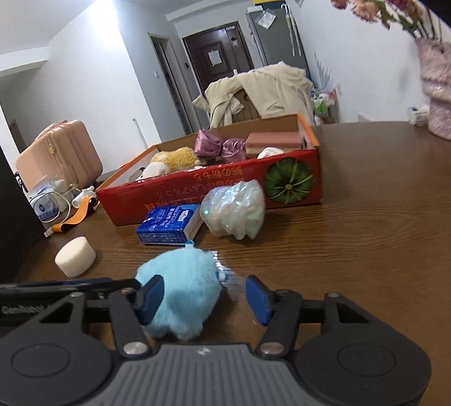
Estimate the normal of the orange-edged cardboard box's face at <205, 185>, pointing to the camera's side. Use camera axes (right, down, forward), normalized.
x=-0.19, y=0.58, z=-0.79
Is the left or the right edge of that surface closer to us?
The right edge
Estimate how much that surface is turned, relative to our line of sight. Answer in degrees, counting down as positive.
33
